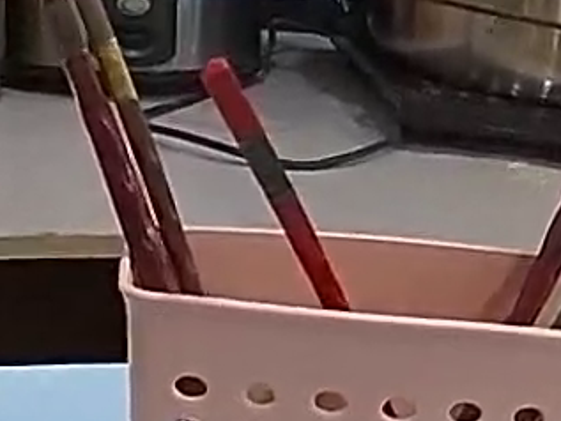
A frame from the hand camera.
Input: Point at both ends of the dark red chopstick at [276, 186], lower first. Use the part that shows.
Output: [339, 313] and [208, 61]
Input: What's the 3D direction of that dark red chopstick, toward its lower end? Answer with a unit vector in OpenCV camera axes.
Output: (0.36, 0.74, 0.57)
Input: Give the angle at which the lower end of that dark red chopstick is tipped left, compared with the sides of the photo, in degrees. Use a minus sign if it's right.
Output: -27
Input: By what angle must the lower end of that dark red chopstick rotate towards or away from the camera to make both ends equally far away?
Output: Turn it towards the camera by 34 deg
